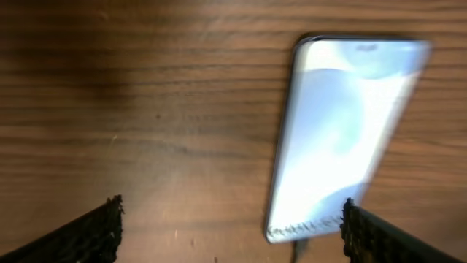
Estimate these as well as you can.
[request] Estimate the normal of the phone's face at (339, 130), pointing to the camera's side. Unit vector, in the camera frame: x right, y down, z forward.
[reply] x=0.19, y=0.51, z=-0.84
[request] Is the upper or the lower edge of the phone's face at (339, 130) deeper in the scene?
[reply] lower
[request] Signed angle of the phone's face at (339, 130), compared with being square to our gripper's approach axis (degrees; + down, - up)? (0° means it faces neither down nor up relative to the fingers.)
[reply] 5
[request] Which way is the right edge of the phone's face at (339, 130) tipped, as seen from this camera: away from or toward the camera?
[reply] away
